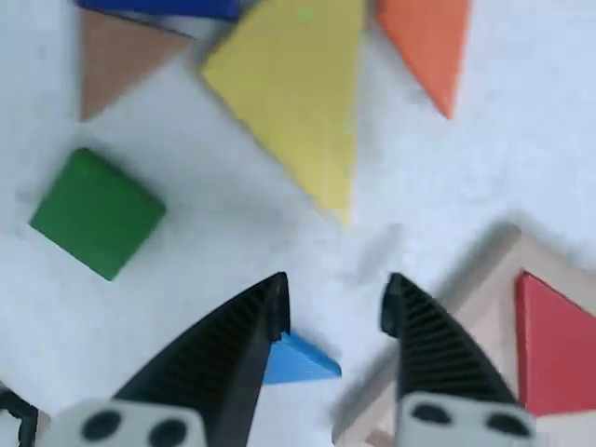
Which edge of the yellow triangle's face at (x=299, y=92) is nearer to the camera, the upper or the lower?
upper
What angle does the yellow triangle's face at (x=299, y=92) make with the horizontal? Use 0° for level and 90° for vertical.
1 deg
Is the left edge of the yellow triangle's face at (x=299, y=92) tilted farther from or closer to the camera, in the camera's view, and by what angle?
farther by 3 deg
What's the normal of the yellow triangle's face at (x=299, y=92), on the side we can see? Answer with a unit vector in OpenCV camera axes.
[-0.05, 0.46, -0.89]
